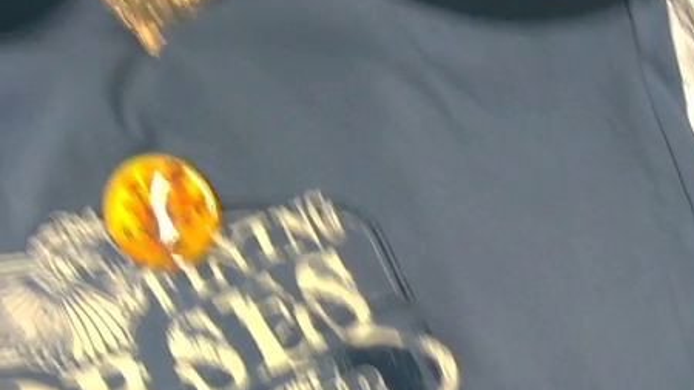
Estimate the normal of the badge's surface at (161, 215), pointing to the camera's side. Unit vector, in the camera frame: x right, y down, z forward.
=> (-0.07, -0.10, -0.99)
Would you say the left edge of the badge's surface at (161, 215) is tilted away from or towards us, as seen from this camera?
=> Away.
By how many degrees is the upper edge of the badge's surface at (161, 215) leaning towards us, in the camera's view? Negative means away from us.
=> -3
